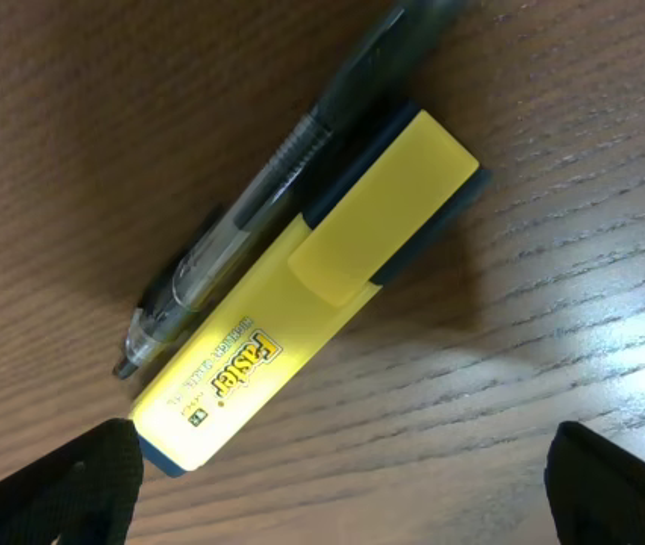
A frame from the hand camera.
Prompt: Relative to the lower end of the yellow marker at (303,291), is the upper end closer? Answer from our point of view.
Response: yep

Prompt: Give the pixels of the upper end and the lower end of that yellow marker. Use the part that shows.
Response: (452,137) and (144,455)

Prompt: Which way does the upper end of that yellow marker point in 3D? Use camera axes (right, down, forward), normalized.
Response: (0.64, -0.66, -0.40)

